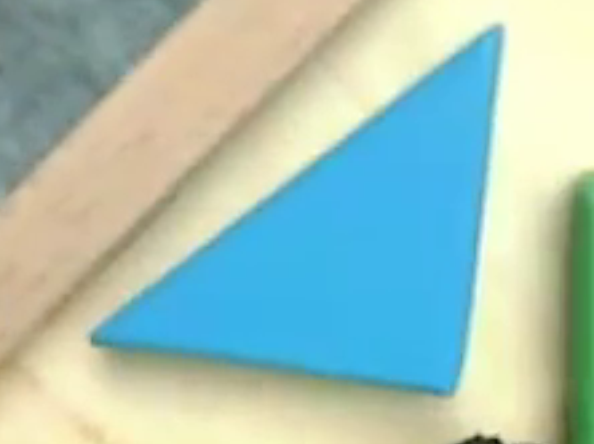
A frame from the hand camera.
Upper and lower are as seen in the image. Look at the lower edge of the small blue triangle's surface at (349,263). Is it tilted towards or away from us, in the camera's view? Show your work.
Normal (right, down, forward): [-0.21, 0.19, -0.96]
Result: away

